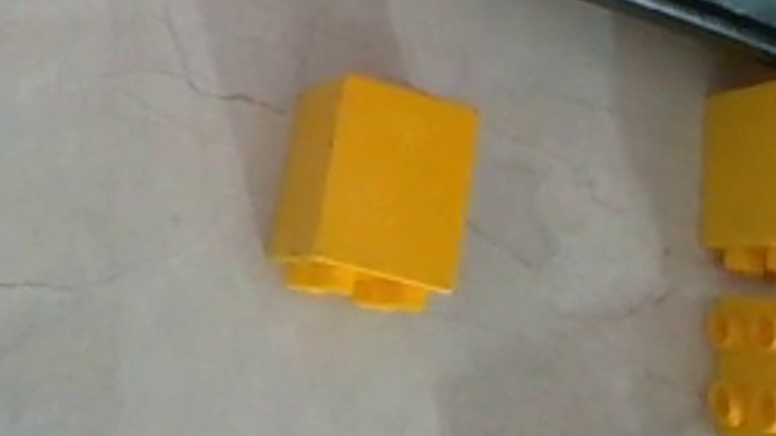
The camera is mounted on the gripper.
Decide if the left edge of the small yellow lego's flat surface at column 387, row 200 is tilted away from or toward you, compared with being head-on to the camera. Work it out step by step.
Normal (right, down, forward): x=0.37, y=-0.05, z=-0.93
Result: Toward me.

